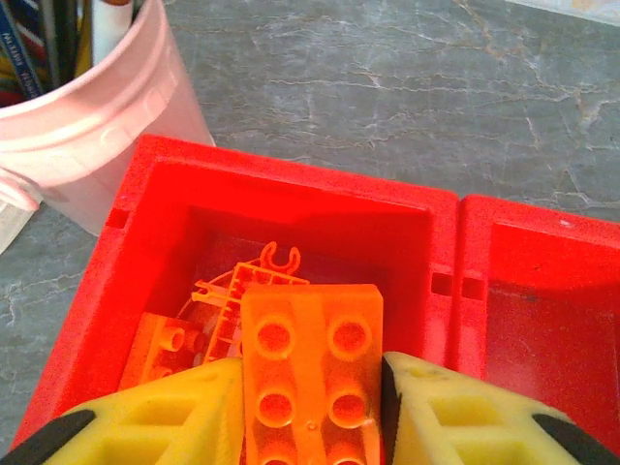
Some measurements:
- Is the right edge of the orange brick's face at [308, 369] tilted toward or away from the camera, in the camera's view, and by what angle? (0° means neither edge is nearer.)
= away by 2 degrees
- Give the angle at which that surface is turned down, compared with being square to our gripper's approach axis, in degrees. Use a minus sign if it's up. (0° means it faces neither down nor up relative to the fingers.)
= -20
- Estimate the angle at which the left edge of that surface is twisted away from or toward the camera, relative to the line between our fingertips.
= toward by 2 degrees
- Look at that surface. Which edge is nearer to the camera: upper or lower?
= upper
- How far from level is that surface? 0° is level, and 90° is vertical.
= 26 degrees
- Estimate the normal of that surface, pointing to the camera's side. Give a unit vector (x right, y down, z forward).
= (0.03, 0.10, -0.99)
